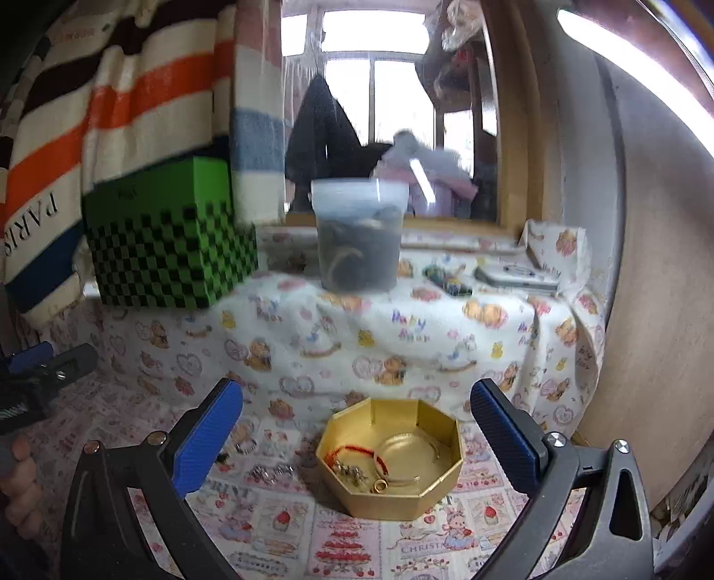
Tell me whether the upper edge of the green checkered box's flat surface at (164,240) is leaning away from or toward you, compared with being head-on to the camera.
toward me
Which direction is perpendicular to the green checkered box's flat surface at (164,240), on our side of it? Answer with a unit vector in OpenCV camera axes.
(-0.01, 0.35, -0.94)
